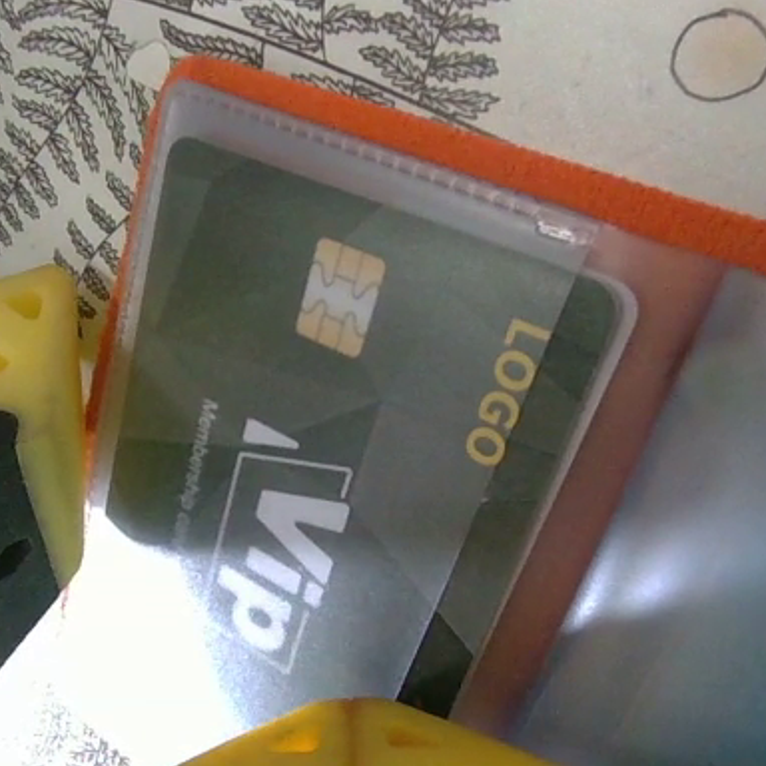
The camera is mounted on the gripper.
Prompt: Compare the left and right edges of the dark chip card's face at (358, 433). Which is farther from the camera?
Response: the left edge

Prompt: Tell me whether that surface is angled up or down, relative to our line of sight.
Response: down

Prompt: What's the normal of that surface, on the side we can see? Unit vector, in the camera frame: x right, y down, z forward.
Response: [-0.40, 0.15, -0.90]

